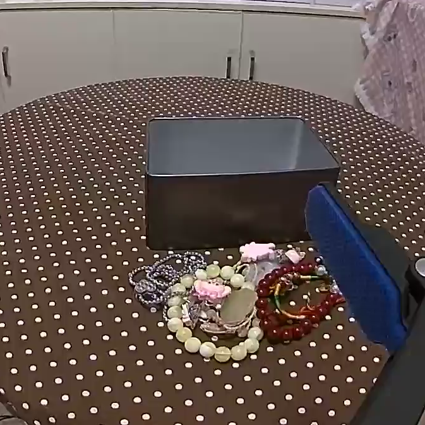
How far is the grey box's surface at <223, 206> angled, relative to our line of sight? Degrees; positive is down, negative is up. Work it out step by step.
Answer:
Normal (right, down, forward): (0.14, 0.61, -0.78)
Result: 37
